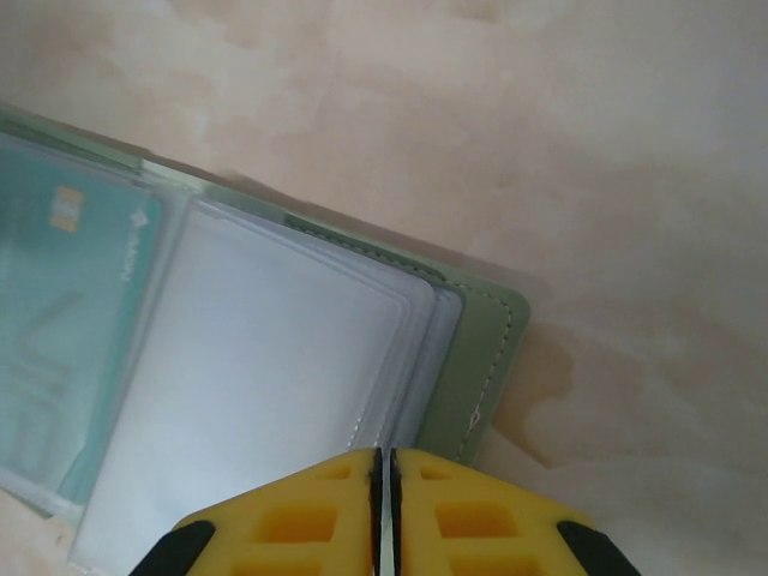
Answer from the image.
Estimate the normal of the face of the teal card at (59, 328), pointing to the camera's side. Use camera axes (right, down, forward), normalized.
[-0.25, 0.02, -0.97]
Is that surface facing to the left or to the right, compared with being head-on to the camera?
to the left
